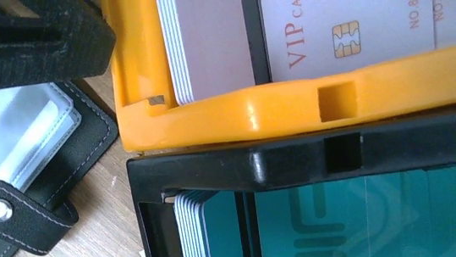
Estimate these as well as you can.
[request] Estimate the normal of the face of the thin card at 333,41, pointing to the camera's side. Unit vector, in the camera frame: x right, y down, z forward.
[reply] [-0.16, 0.02, -0.99]
